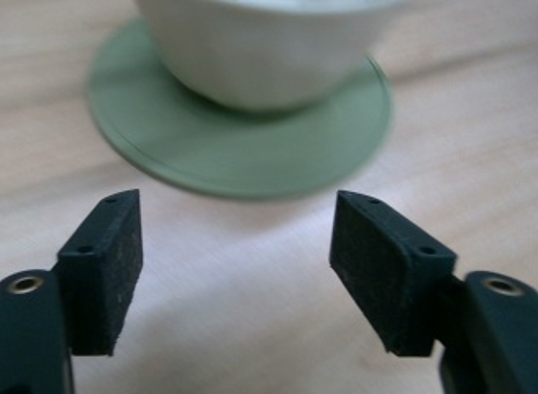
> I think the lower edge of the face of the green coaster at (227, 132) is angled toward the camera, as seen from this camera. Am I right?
Yes
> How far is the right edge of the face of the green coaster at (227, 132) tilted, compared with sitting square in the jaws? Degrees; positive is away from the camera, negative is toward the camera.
2
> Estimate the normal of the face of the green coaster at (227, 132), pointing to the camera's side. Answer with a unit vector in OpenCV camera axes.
[0.19, -0.55, -0.81]
